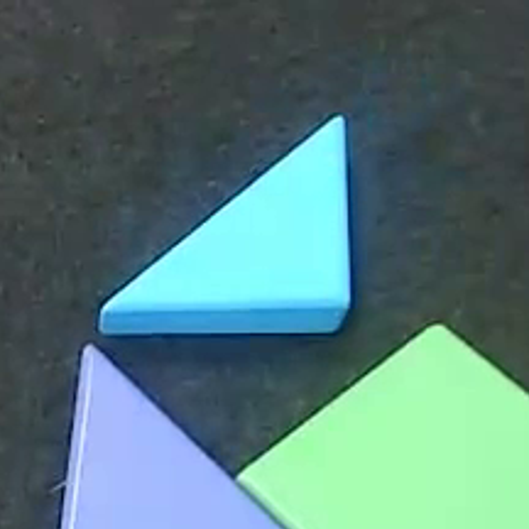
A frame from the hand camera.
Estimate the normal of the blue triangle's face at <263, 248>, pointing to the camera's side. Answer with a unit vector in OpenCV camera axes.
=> (0.12, -0.57, -0.82)
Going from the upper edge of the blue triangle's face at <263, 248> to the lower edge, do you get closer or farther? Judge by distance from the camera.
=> closer
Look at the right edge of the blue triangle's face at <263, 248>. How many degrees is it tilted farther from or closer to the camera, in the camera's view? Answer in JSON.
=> {"direction": "farther", "degrees": 8}
